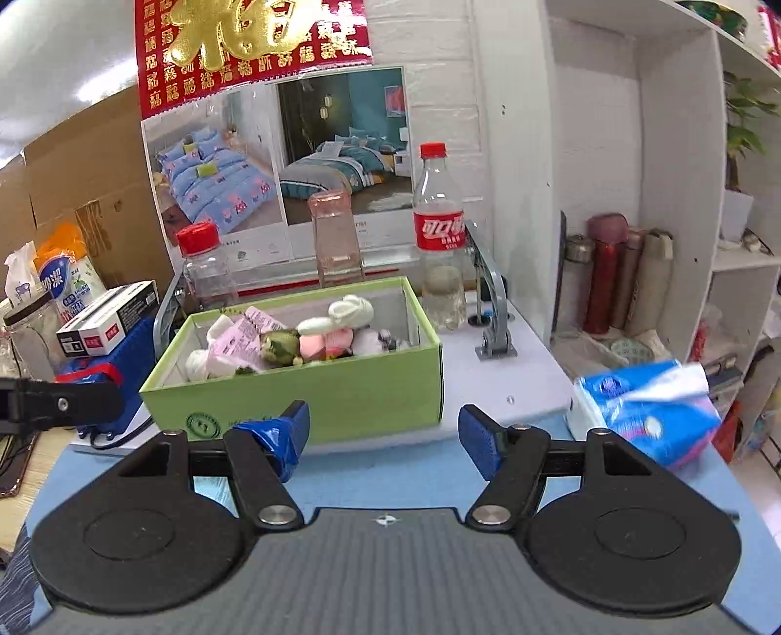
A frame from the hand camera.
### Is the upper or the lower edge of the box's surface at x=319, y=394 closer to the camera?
Upper

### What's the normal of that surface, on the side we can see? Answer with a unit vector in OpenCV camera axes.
[0.14, 0.46, -0.88]

